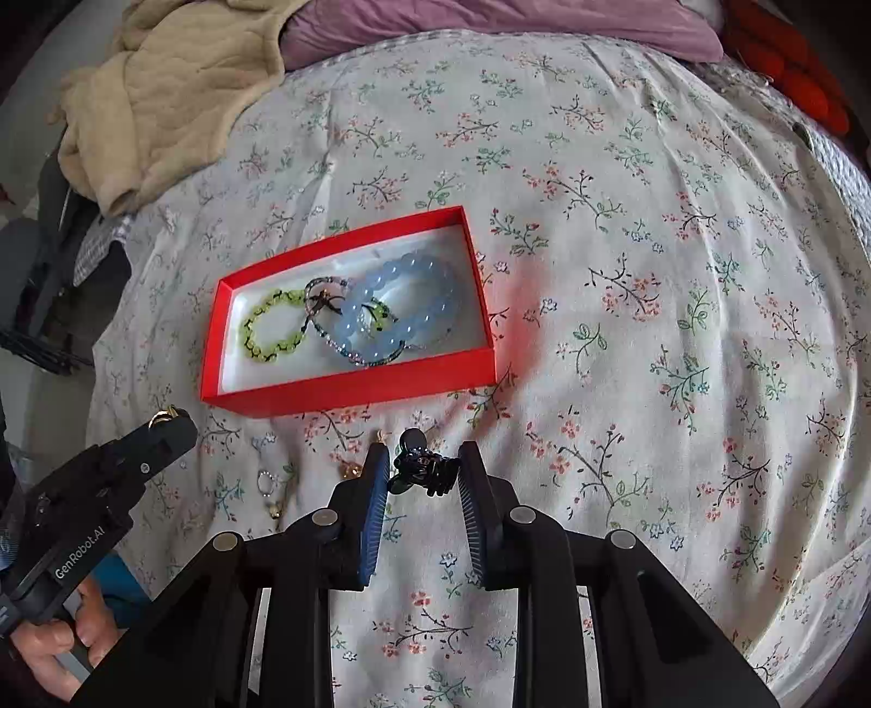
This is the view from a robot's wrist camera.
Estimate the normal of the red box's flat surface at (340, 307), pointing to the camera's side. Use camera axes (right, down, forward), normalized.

x=-0.20, y=-0.26, z=-0.94

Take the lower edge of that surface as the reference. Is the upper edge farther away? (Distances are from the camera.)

Yes

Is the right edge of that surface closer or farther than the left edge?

Closer

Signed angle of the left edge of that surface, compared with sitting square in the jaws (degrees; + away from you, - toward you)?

13

